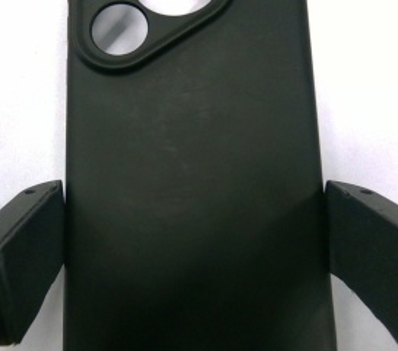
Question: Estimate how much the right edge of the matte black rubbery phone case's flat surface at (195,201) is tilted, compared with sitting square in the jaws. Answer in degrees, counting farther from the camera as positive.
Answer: -2

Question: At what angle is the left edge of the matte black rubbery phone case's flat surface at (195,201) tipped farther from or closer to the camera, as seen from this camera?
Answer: 3 degrees closer to the camera

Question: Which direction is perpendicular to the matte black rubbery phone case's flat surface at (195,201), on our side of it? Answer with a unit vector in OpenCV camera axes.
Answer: [0.06, -0.08, -0.99]

